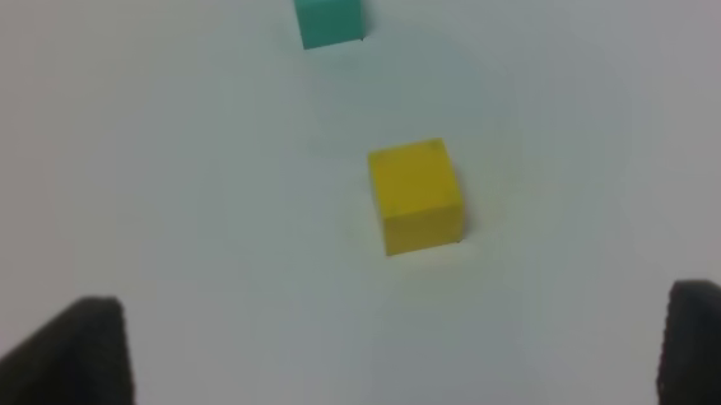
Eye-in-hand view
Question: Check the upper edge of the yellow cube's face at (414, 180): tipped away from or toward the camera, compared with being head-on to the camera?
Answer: away

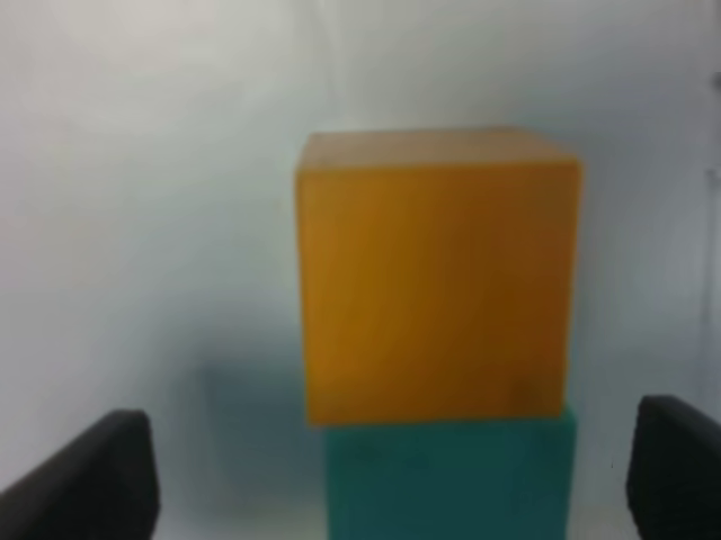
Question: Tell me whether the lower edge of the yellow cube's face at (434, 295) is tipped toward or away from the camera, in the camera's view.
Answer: away

